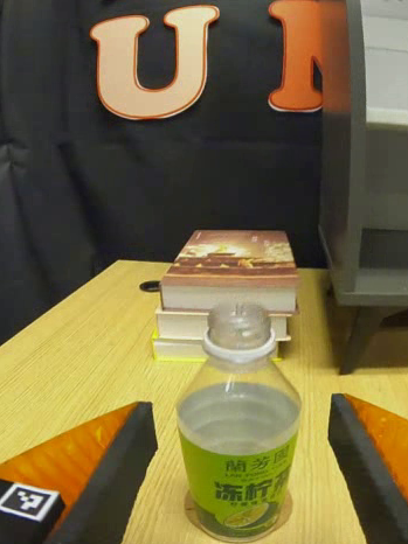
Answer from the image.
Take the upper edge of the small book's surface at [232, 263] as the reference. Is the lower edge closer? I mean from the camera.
Yes.
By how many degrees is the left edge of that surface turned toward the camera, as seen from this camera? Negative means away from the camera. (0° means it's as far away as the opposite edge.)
-3
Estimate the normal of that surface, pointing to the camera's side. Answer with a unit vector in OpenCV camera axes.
x=-0.05, y=-0.91, z=-0.42
